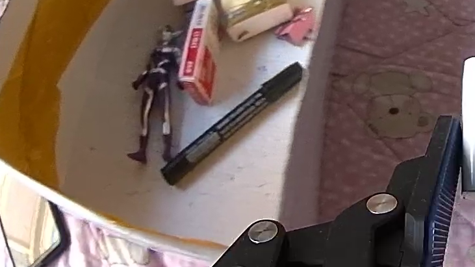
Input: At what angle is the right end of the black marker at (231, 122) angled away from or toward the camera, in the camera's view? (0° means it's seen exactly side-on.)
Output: Away by 3 degrees.
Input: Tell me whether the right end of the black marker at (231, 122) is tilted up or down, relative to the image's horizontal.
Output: Up.
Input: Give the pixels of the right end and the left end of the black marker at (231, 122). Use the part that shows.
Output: (302, 67) and (164, 180)
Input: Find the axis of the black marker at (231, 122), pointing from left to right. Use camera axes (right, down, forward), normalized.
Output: x=0.79, y=-0.61, z=0.04
